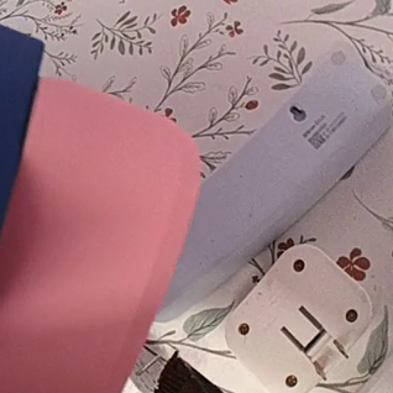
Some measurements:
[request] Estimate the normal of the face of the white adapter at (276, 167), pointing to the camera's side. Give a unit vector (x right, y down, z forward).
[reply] x=-0.35, y=-0.26, z=-0.90
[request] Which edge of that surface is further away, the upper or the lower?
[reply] upper
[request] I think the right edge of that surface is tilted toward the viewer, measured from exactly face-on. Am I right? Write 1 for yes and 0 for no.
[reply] 1
